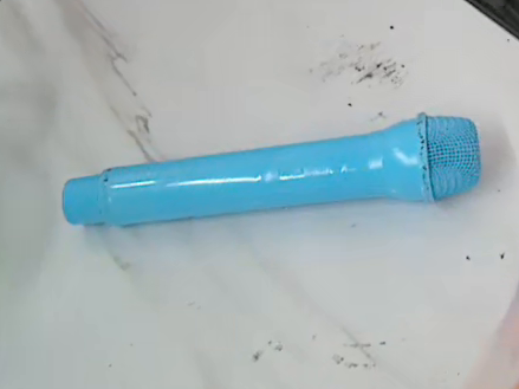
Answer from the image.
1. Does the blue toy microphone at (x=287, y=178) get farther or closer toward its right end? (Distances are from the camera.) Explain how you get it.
Ends: right (x=479, y=153); left (x=62, y=207)
Axis, left to right (right, down, forward): (0.95, -0.10, -0.31)
Result: Closer.
